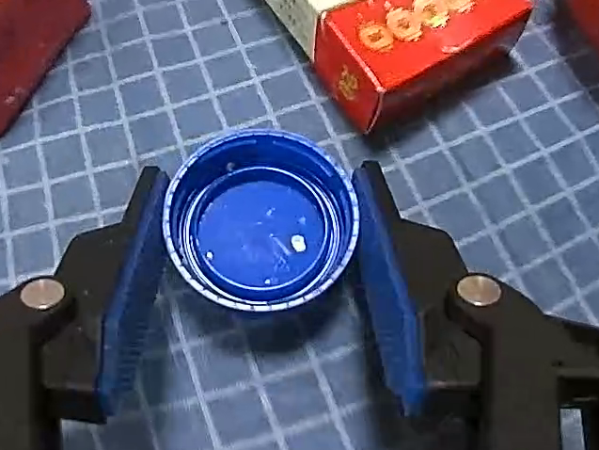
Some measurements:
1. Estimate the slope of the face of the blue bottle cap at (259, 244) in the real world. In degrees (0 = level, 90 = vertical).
2°
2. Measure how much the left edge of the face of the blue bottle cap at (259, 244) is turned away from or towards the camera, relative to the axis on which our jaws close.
3° away
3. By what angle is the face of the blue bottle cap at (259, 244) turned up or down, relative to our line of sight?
18° up
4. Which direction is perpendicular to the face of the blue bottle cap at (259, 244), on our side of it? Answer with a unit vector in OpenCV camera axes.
[0.01, -0.34, -0.94]
